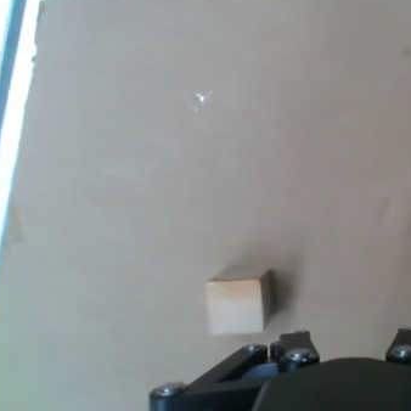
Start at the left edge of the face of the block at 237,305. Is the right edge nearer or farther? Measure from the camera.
nearer
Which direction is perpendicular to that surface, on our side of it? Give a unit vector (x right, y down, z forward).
[-0.31, 0.06, -0.95]
